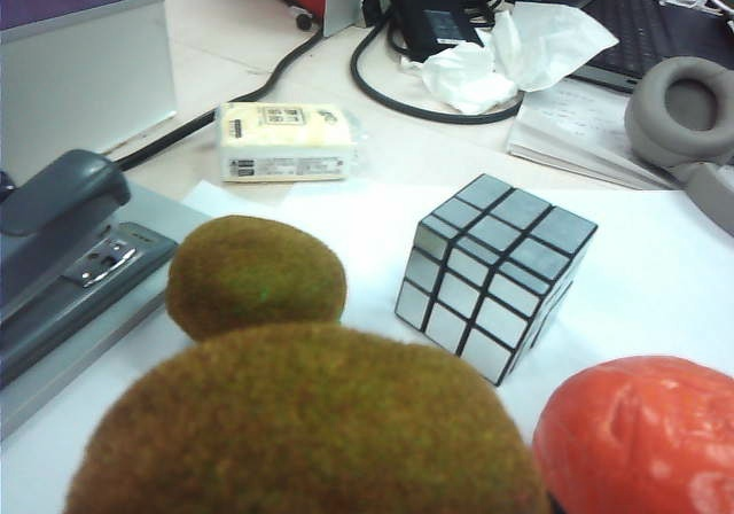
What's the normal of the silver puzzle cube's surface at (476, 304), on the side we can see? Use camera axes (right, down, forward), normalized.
[-0.62, 0.45, -0.64]
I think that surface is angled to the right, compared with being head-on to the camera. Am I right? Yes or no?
no
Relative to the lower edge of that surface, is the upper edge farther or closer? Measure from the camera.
closer
